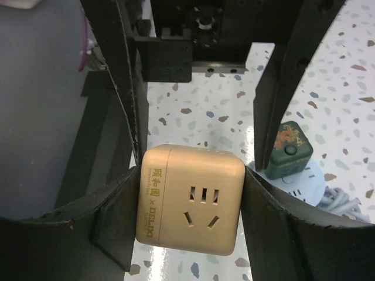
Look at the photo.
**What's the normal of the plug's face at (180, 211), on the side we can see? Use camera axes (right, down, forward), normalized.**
[-0.09, 0.02, -1.00]

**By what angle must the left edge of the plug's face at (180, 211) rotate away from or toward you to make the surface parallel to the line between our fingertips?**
turn it 4 degrees toward me

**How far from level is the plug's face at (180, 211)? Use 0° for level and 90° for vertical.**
26 degrees

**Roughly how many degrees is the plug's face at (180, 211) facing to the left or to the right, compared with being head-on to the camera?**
7 degrees left

